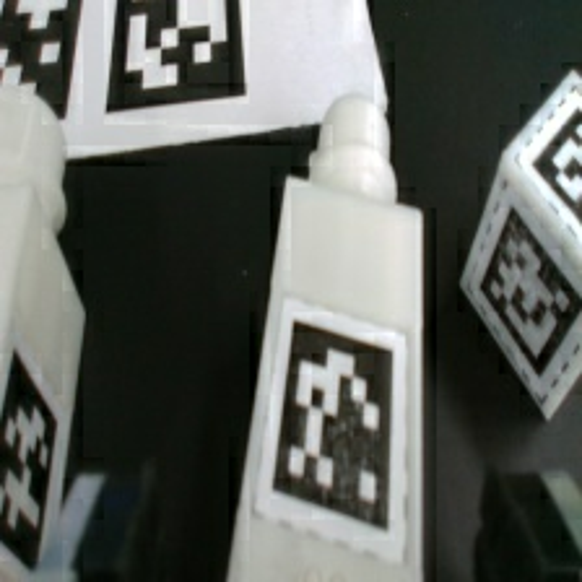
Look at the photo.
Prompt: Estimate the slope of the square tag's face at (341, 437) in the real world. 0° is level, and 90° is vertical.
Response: 1°

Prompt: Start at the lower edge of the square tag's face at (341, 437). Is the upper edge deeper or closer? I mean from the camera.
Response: deeper

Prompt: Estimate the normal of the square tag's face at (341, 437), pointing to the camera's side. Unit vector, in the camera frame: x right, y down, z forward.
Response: (0.02, -0.58, -0.82)

